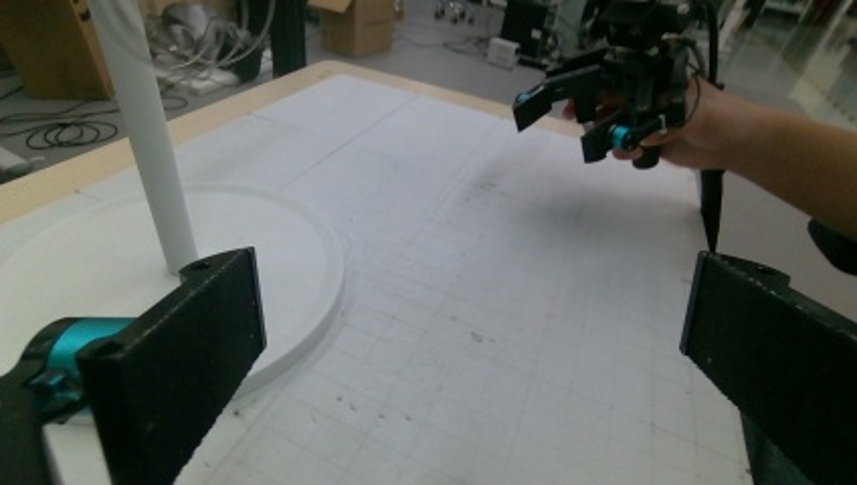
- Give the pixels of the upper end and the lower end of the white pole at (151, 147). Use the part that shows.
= (113, 0) and (183, 272)
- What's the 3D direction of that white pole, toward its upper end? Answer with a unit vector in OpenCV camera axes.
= x=0.12, y=-0.82, z=-0.56
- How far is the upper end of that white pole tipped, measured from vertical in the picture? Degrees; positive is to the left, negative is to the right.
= 14
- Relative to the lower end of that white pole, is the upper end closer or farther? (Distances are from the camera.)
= closer
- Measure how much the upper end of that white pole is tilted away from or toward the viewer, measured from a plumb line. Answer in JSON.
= {"direction": "away", "degrees": 3}
